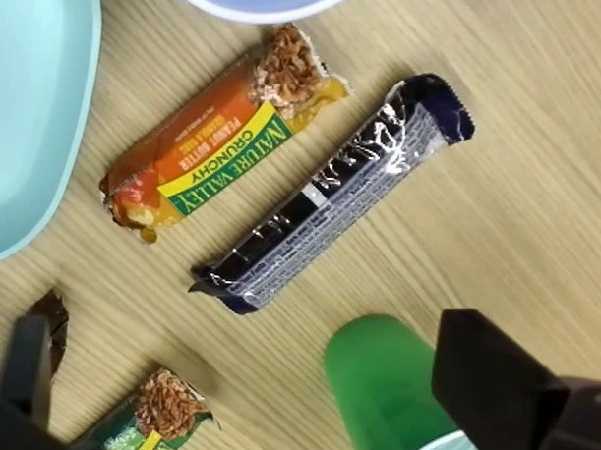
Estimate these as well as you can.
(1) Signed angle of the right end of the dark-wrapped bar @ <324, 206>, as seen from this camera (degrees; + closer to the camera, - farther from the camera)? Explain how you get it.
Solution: Ends: right <452, 87>; left <210, 312>
Axis, left to right (right, down, forward): [0.72, -0.69, -0.07]
Result: 2
